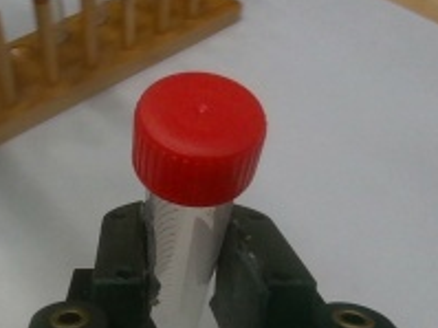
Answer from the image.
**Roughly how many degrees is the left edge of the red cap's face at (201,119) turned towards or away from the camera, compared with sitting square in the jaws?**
0 degrees.

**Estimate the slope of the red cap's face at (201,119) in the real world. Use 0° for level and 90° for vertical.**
4 degrees.

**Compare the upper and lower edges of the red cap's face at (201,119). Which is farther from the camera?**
The upper edge.

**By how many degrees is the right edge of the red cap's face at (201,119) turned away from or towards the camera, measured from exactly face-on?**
Away from the camera by 9 degrees.

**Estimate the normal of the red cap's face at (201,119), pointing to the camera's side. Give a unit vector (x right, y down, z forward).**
(0.15, -0.62, -0.77)

